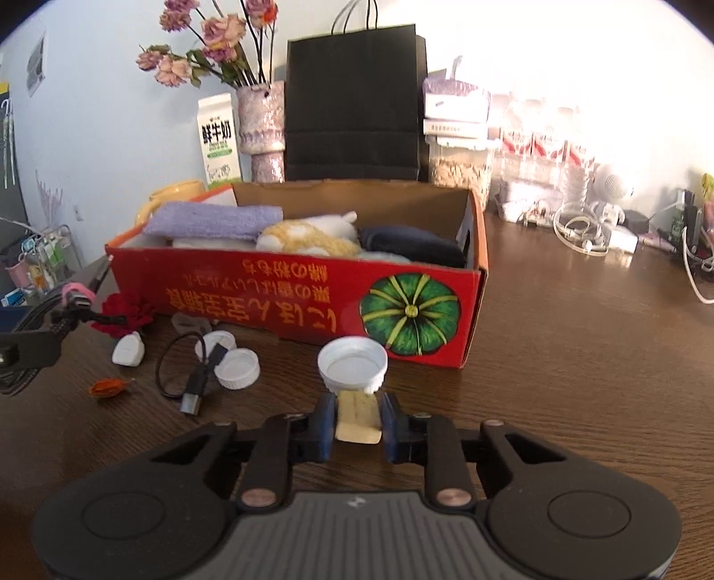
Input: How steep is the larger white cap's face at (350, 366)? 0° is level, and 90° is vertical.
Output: 3 deg.
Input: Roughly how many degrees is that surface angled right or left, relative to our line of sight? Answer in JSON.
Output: {"direction": "left", "degrees": 6}
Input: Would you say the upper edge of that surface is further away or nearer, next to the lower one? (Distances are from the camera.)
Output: Further away.
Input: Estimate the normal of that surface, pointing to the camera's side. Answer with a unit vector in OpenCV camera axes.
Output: (-0.06, -0.84, -0.54)
